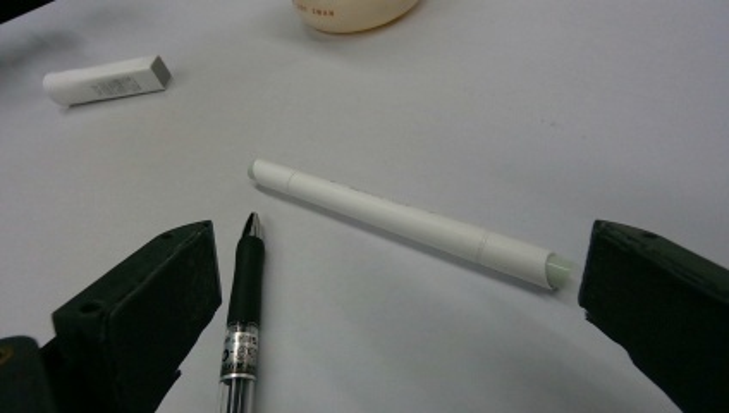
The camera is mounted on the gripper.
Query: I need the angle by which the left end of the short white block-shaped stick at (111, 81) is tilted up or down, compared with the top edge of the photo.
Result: Down by 9°
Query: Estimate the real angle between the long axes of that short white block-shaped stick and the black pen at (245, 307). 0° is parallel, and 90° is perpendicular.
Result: 84°
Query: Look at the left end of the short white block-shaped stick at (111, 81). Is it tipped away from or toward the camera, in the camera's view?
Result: Away from the camera
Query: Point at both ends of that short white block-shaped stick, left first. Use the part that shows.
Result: (45, 91) and (169, 71)
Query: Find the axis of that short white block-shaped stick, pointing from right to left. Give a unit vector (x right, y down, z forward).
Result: [-0.99, 0.11, 0.12]
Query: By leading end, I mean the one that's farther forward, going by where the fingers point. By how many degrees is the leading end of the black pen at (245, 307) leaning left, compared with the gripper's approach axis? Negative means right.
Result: 7
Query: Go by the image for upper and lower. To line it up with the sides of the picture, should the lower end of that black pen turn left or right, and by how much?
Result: Turn it right by 6°
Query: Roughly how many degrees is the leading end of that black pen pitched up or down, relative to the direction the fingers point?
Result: Up by 32°
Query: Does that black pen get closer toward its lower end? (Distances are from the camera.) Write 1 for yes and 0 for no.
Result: 1
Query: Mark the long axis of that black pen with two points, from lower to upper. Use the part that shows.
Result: (235, 412) and (255, 214)
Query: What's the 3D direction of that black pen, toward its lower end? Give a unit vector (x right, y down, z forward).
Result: [0.11, 0.76, -0.64]
